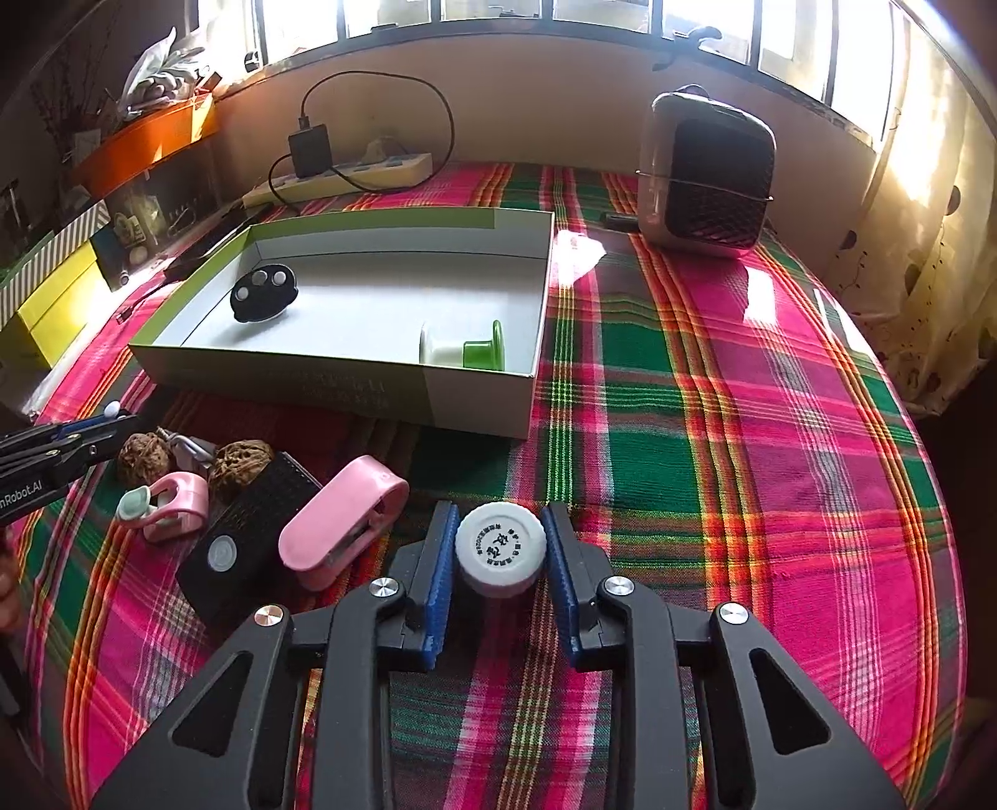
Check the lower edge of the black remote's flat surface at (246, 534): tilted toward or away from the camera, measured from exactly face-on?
toward the camera
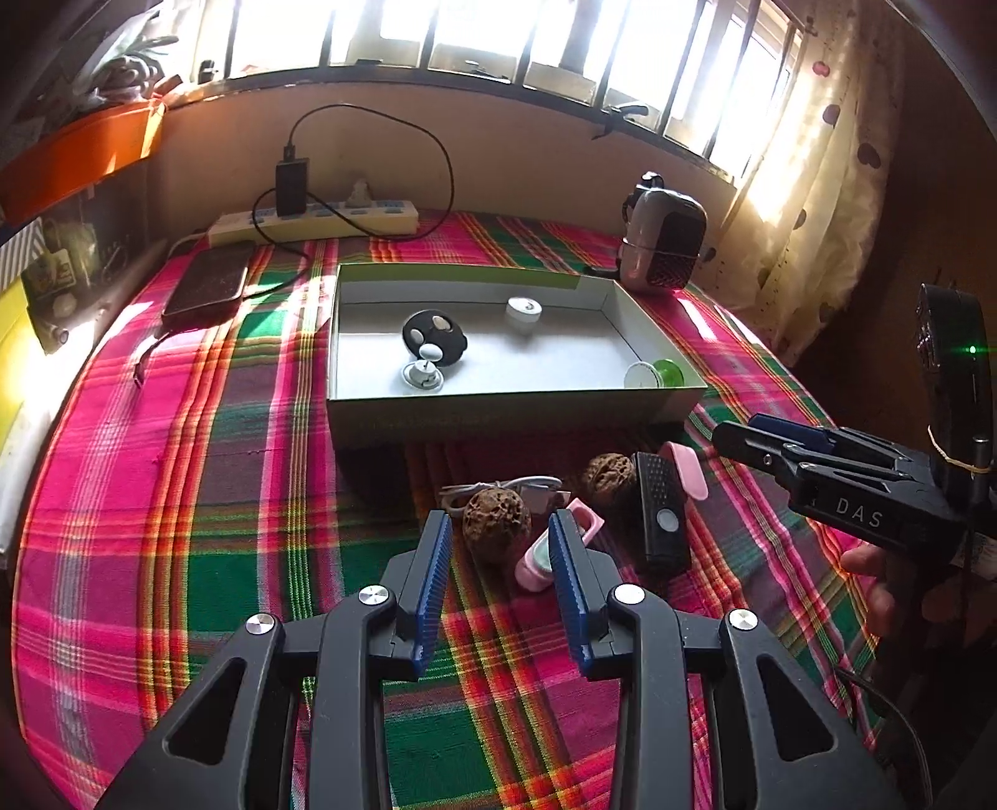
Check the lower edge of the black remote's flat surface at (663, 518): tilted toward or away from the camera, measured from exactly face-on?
toward the camera
